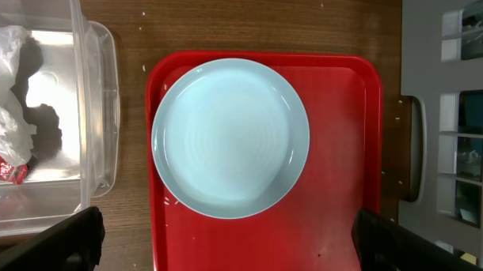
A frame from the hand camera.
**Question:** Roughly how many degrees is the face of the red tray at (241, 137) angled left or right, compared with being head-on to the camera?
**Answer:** 16° right

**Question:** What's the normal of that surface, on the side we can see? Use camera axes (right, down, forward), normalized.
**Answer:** (0.27, 0.10, -0.96)

